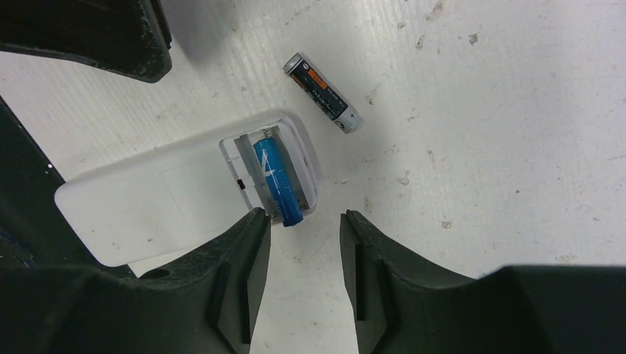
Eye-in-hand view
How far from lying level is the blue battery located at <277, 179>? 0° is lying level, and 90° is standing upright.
16°.
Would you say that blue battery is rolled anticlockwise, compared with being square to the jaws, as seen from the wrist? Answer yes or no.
Yes.
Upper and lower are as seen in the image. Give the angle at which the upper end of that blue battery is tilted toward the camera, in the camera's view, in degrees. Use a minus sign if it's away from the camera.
4
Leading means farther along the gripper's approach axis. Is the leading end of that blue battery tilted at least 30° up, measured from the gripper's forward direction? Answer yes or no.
Yes.
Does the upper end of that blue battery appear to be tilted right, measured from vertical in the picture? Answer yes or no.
No.
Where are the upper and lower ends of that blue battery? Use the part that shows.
<260, 133> and <294, 224>
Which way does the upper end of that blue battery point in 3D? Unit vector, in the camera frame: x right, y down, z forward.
[-0.34, -0.94, -0.10]
